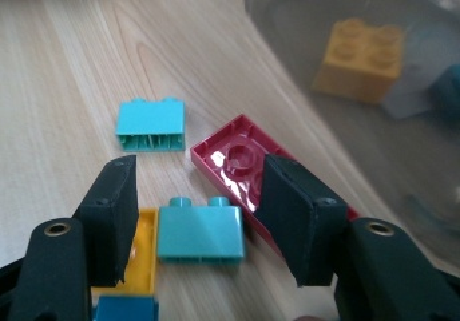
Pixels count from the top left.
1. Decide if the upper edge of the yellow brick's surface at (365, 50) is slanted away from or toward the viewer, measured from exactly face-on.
away
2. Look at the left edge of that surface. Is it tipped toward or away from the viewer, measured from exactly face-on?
toward
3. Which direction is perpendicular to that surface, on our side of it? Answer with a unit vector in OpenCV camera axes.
[0.09, -0.40, -0.91]
